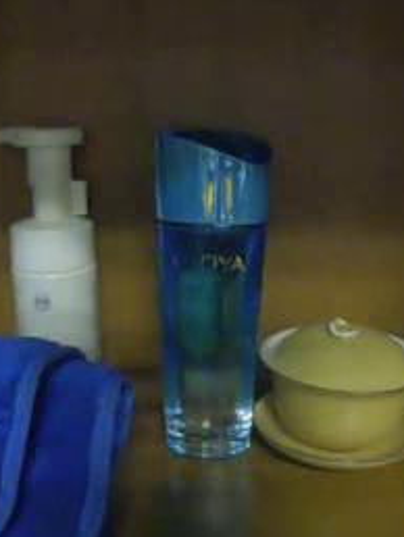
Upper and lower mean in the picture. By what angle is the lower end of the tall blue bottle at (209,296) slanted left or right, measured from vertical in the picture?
2° left.

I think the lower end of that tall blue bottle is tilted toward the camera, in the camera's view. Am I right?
No.

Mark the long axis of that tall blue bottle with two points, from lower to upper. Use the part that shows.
(204,460) and (214,131)

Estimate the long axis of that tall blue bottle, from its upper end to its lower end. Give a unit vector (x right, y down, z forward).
(-0.02, 0.95, 0.32)

